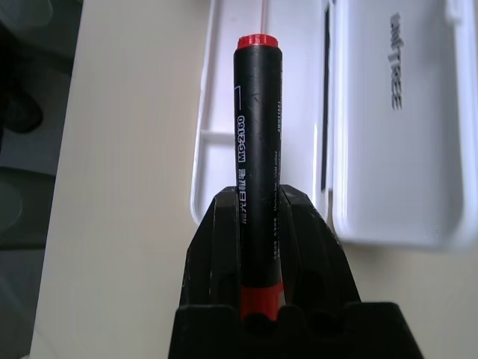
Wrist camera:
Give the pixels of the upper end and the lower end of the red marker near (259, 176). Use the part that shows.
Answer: (258, 33) and (260, 319)
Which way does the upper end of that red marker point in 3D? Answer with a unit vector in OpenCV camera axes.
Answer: (-0.01, -1.00, -0.09)
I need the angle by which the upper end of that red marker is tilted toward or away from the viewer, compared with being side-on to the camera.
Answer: toward by 6 degrees
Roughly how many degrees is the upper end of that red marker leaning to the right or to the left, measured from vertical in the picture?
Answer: 0 degrees
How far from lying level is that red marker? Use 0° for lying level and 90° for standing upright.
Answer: 15 degrees
